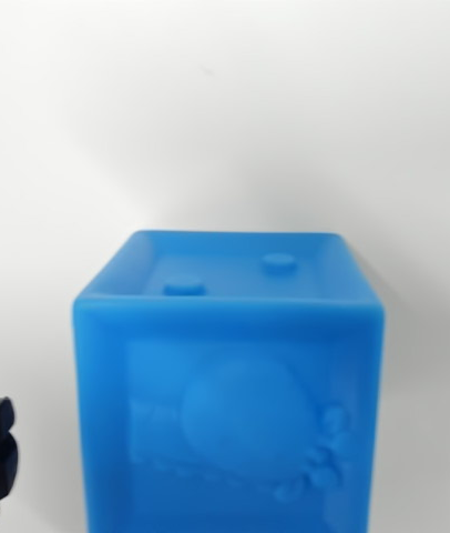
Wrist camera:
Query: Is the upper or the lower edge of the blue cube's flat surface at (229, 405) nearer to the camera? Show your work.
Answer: Normal (right, down, forward): [-0.03, 0.24, -0.97]
Result: upper
